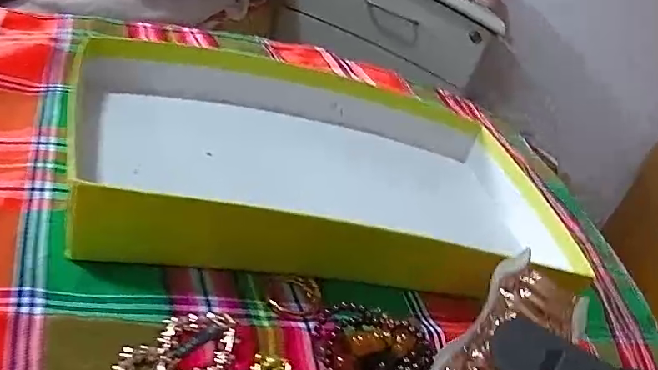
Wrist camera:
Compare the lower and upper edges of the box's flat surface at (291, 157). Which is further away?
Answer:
upper
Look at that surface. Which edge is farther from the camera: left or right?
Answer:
right
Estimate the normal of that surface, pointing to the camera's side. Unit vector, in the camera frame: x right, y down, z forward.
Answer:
x=0.39, y=-0.78, z=-0.49
